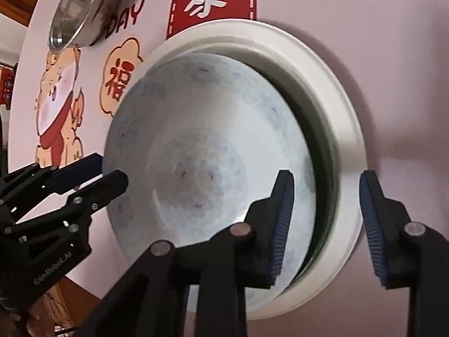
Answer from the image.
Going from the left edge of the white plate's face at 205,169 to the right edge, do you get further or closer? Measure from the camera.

closer

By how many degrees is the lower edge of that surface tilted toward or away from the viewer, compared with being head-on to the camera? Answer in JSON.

{"direction": "away", "degrees": 4}

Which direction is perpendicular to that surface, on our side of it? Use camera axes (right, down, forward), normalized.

x=-0.51, y=0.06, z=-0.86

